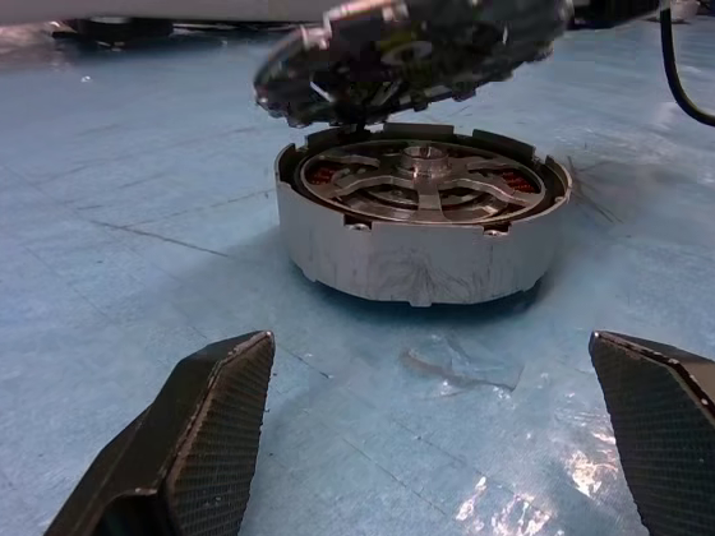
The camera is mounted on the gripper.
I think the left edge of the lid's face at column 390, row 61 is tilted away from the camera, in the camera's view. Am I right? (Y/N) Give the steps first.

Normal (right, down, forward): (0.16, 0.98, -0.10)
Result: N

